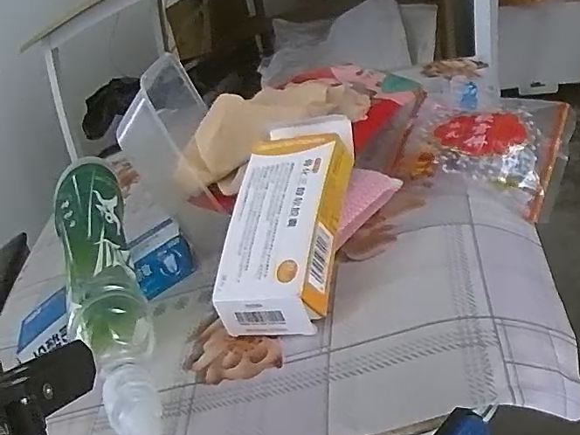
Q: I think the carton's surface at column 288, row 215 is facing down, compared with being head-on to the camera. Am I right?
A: no
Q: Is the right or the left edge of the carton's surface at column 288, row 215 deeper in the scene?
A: the left edge
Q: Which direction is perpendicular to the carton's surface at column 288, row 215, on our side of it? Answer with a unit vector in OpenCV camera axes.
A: x=-0.46, y=-0.55, z=-0.70
